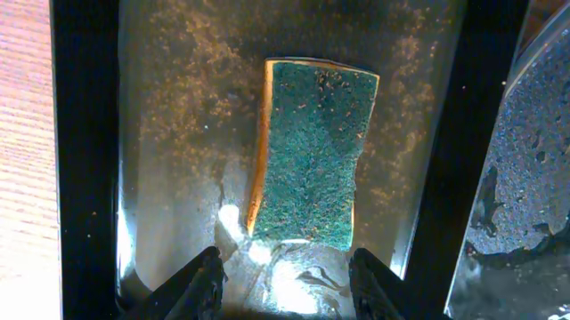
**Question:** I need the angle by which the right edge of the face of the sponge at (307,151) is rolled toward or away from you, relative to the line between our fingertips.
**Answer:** away by 2 deg

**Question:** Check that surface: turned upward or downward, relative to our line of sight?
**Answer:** down

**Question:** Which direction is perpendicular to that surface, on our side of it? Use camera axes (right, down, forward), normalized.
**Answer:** (0.03, 0.21, -0.98)

